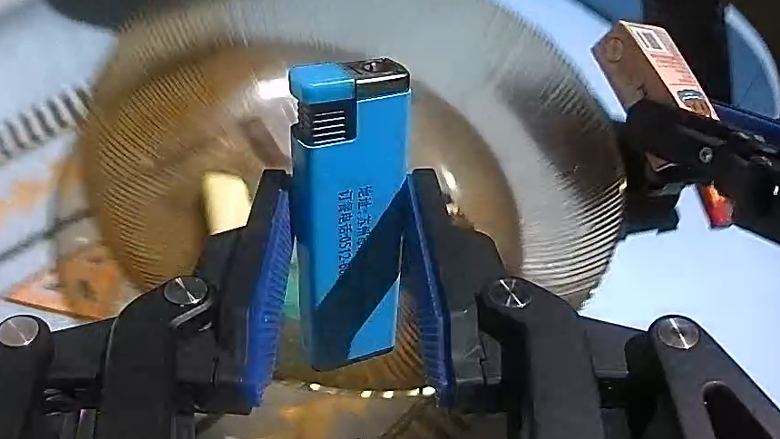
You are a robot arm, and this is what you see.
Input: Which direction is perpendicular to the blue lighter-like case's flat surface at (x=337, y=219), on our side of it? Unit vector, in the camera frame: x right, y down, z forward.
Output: [0.43, 0.46, -0.78]
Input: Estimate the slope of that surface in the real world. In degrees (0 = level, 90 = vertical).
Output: 60 deg
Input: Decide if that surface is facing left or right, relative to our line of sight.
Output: right
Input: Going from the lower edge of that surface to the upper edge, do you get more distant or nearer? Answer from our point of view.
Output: nearer
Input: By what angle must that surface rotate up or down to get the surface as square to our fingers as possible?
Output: turn it down by 4 deg
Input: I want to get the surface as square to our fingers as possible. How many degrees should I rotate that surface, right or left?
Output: turn it left by 21 deg
